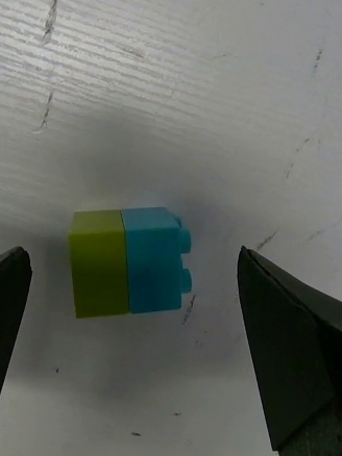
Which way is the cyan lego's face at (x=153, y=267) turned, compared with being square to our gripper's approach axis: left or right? right
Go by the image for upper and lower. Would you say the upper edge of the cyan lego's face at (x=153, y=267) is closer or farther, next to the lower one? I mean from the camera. closer
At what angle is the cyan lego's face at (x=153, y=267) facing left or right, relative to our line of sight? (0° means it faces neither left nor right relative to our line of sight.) right by 12 degrees
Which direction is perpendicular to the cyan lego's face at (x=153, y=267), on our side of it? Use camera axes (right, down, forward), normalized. [0.24, 0.23, -0.94]
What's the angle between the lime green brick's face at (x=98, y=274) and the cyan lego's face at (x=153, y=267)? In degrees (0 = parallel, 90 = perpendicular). 4 degrees
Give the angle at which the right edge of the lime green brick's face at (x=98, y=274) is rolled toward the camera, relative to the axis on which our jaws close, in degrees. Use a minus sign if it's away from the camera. -7
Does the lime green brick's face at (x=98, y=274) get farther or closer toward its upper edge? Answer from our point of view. closer
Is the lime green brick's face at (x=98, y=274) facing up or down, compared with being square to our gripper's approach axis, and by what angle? up by 40 degrees
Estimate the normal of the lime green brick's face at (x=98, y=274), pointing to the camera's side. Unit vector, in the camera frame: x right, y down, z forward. [0.17, 0.23, -0.96]
